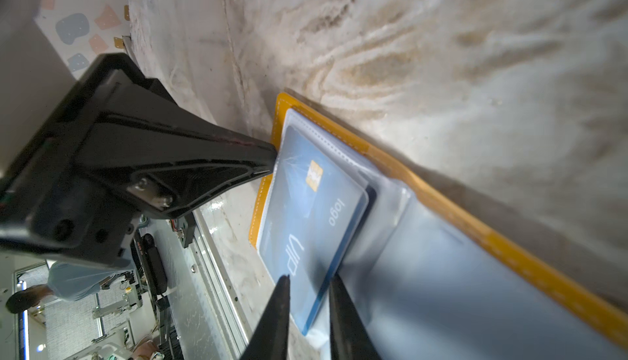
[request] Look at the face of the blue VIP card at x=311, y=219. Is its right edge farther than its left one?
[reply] no
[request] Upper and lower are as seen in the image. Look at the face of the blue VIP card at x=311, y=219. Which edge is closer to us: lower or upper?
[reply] the upper edge
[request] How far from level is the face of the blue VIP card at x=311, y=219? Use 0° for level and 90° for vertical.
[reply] 8 deg
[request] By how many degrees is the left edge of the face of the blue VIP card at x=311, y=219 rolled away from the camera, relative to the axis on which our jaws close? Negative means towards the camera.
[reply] 49
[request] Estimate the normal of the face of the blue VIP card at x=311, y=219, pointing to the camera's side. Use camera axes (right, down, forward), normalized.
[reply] (-0.74, 0.09, -0.67)
